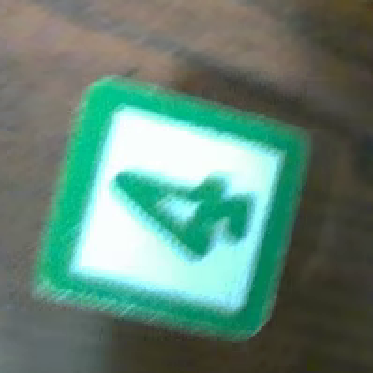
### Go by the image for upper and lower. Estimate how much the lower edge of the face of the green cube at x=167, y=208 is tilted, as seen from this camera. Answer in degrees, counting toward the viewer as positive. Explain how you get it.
Normal (right, down, forward): x=-0.10, y=-0.17, z=-0.98
Result: 8

